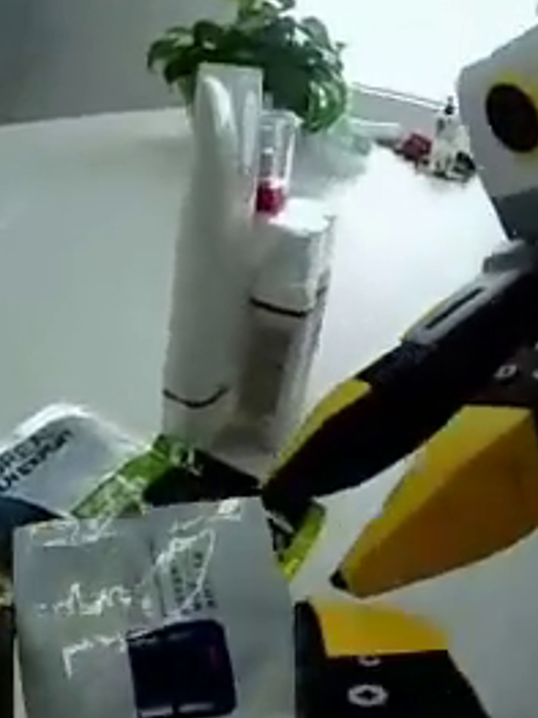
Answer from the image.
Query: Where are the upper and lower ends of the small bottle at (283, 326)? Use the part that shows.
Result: (305, 199) and (258, 452)
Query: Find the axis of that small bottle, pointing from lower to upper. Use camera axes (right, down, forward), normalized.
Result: [0.16, -0.88, -0.44]
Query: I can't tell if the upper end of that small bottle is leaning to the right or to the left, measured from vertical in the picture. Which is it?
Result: Right.
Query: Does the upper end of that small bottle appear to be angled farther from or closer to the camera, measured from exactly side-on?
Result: Closer.
